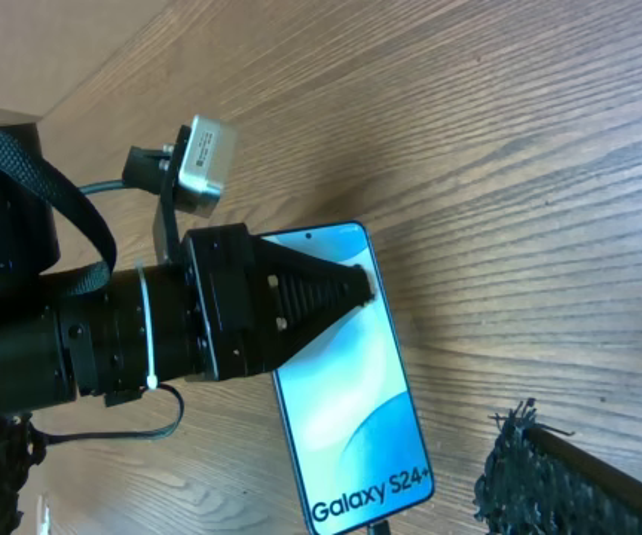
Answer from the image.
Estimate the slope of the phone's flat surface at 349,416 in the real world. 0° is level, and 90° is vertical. 60°
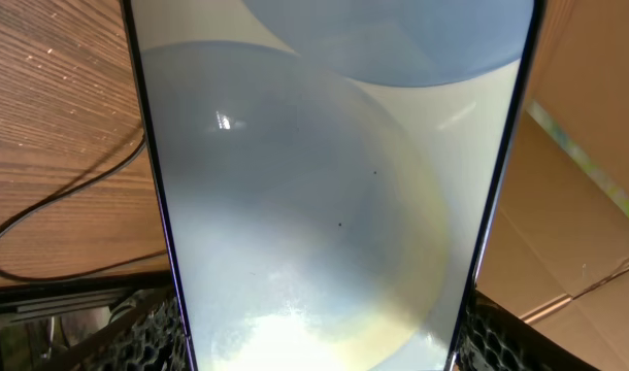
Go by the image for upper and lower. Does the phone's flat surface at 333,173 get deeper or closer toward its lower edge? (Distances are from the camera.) deeper
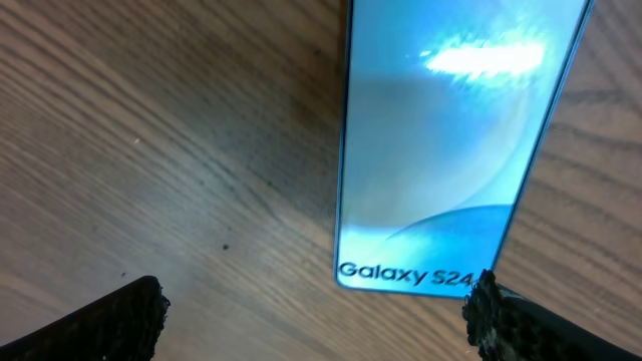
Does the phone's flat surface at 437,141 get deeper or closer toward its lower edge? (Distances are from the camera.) deeper
